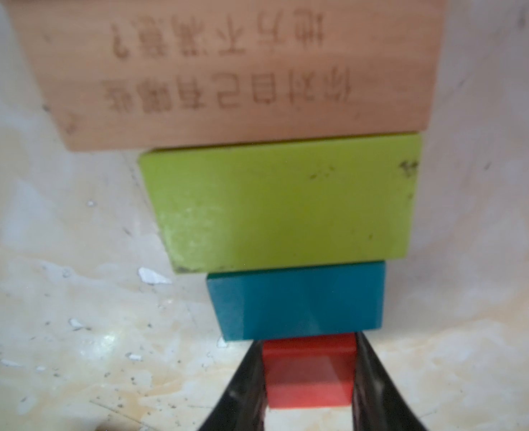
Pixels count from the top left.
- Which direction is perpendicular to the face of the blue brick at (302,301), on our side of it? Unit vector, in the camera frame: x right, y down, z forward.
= (-0.13, 0.45, -0.89)
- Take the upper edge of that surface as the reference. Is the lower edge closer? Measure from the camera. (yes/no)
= No
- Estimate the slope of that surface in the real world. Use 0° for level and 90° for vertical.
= 0 degrees
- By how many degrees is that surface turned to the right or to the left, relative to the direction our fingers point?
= 2 degrees right
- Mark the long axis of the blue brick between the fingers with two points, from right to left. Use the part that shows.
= (390,295) and (205,312)
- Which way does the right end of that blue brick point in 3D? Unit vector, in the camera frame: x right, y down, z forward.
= (0.98, -0.09, -0.19)
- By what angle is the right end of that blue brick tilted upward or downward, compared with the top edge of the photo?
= 5 degrees up
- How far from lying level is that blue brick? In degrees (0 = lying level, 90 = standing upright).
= 0 degrees
